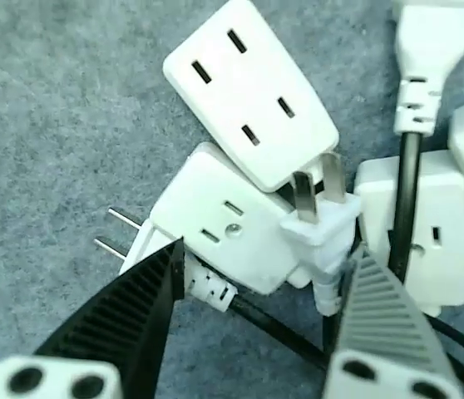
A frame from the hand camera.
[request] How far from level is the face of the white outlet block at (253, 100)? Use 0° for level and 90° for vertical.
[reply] 2 degrees
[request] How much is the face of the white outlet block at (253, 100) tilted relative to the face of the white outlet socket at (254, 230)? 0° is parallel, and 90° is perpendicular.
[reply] 3 degrees
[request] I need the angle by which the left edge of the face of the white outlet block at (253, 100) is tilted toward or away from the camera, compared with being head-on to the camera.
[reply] 4 degrees toward
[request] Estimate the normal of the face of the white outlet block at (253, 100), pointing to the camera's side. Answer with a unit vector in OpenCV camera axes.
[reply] x=0.02, y=0.27, z=-0.96
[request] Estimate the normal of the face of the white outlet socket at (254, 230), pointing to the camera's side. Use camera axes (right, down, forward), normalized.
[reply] x=0.03, y=0.31, z=-0.95
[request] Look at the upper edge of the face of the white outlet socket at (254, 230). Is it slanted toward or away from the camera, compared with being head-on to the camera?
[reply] toward
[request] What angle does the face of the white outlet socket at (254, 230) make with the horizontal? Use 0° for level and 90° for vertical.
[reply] 2 degrees
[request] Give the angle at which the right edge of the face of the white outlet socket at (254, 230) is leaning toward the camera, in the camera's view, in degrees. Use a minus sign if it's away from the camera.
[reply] -5
